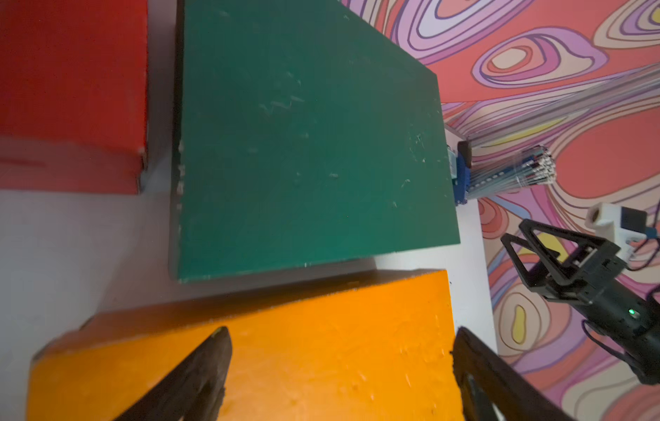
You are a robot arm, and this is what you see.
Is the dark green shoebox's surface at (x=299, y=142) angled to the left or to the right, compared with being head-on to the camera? right
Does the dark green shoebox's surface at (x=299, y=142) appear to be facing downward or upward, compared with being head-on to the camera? up
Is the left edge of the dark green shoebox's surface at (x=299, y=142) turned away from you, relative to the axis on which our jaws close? no
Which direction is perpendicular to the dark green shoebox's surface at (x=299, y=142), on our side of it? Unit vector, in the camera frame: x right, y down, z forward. [0.60, -0.15, -0.78]
